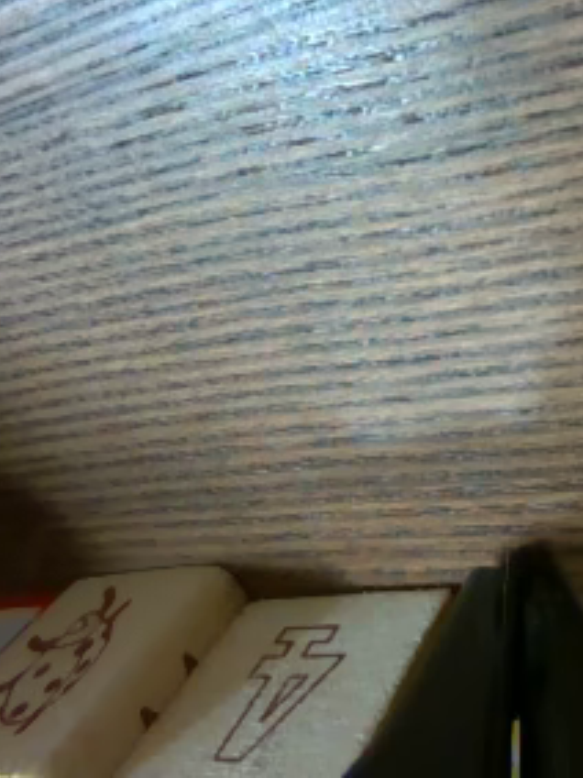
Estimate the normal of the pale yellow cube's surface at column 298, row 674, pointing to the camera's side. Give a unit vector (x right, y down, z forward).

(-0.38, -0.89, -0.26)

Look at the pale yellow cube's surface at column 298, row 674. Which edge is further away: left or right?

Left.

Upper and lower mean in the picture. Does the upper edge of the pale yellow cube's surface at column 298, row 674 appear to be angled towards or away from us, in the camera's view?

Away.

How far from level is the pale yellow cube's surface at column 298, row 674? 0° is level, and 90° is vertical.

85°.

